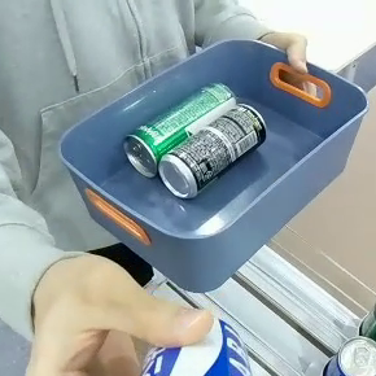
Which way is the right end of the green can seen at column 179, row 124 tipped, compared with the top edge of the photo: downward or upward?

Upward.

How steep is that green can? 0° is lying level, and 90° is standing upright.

1°.

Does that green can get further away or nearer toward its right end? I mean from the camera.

Further away.

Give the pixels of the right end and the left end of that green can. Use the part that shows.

column 231, row 90 and column 128, row 159

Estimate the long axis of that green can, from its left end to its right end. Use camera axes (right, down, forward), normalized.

[0.72, -0.56, 0.40]

